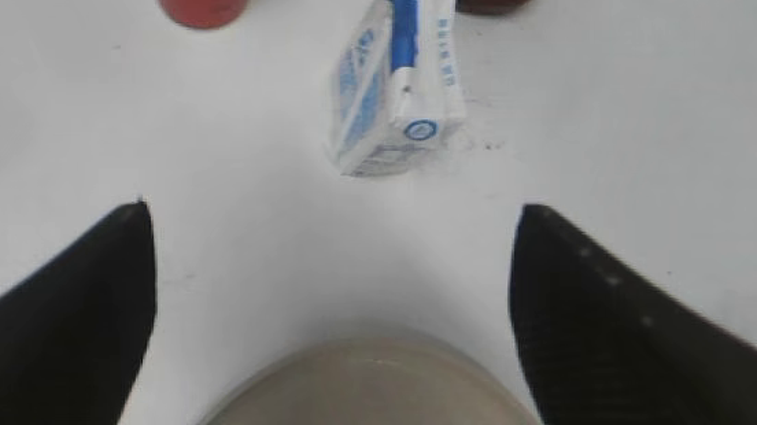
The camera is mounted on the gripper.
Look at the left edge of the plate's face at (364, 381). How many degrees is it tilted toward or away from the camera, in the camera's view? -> 13 deg toward
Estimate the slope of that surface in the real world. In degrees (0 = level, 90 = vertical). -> 4 deg
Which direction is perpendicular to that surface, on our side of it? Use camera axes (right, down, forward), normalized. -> (0.25, -0.22, -0.95)
